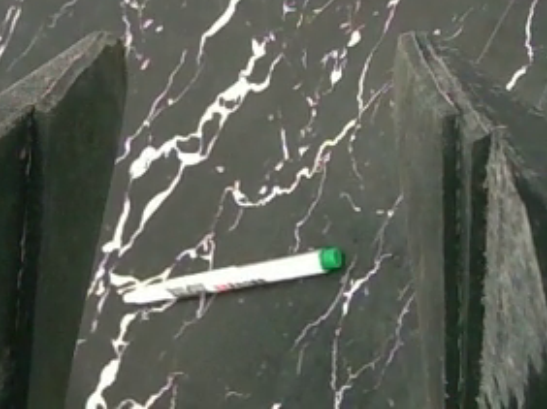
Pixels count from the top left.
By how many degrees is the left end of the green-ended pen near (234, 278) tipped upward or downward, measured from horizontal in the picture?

10° down

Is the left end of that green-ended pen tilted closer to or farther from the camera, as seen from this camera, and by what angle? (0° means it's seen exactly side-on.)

35° farther

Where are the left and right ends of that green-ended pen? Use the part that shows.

(123, 298) and (343, 258)

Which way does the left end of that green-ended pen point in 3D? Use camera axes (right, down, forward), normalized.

[-0.84, 0.17, 0.51]

